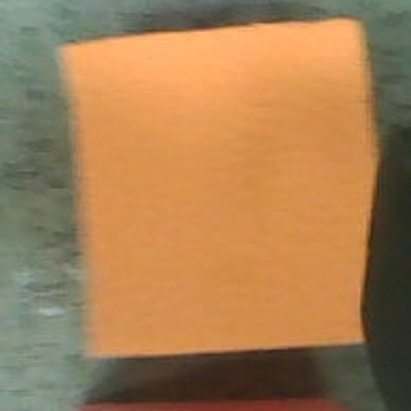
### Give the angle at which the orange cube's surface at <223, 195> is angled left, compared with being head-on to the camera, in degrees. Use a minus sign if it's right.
-3

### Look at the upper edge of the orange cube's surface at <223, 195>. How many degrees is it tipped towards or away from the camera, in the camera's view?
3° away

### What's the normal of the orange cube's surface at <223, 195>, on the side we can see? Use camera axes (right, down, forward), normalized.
[0.04, -0.05, -1.00]

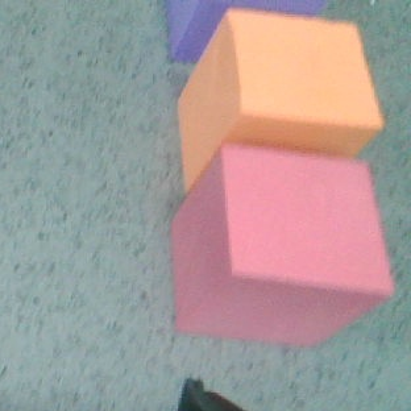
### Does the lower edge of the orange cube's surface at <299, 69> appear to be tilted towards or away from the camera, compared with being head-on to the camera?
Towards

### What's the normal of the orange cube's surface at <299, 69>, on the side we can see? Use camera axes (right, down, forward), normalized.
[0.34, -0.53, -0.77]

